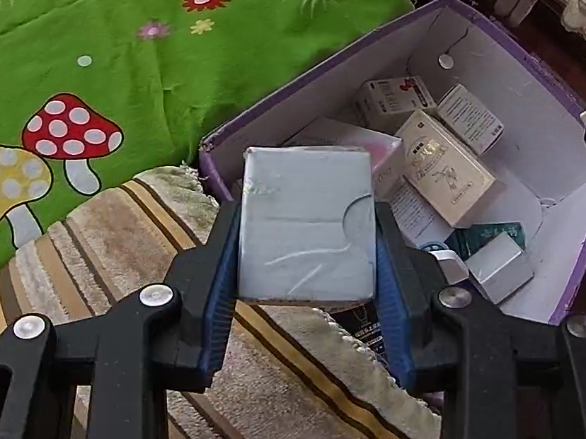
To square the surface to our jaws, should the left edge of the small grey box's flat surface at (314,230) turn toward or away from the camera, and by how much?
Turn it 2 deg toward the camera.

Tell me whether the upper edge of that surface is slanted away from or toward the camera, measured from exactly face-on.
Away from the camera.

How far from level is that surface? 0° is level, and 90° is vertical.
18 deg.

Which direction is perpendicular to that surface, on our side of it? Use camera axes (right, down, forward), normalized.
[-0.03, -0.20, -0.98]

